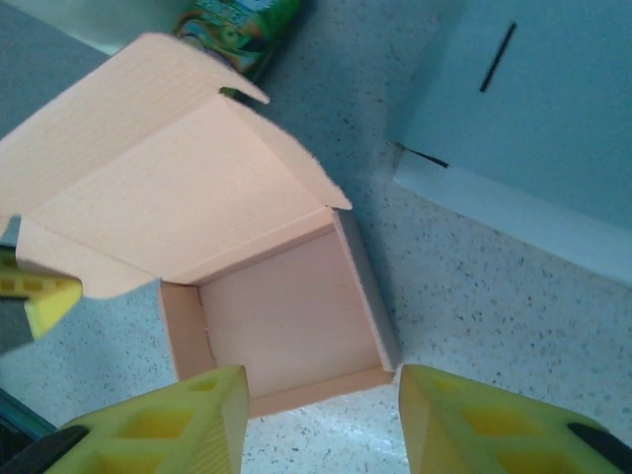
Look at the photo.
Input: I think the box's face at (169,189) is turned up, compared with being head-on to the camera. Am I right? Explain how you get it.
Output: Normal (right, down, forward): [0.19, 0.86, -0.48]
Result: no
